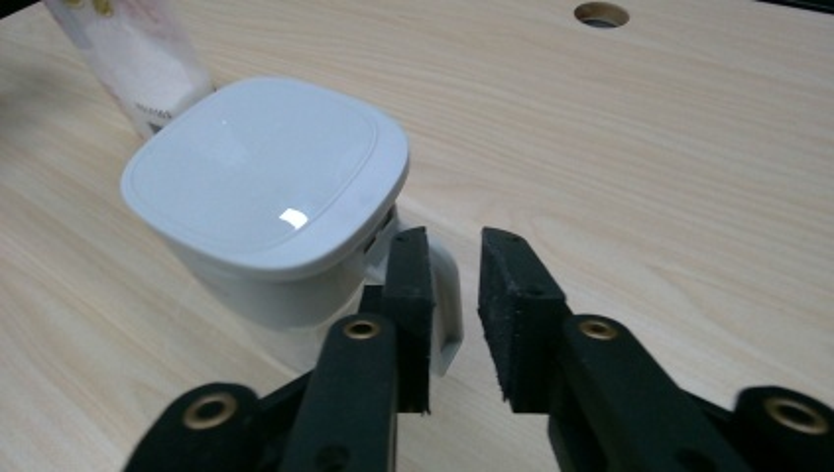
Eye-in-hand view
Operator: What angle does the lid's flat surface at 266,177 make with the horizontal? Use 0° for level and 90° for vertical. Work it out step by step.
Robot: Normal (right, down, forward): [0.00, -0.56, -0.83]
Up: [-0.05, -0.58, -0.81]
Result: 3°.
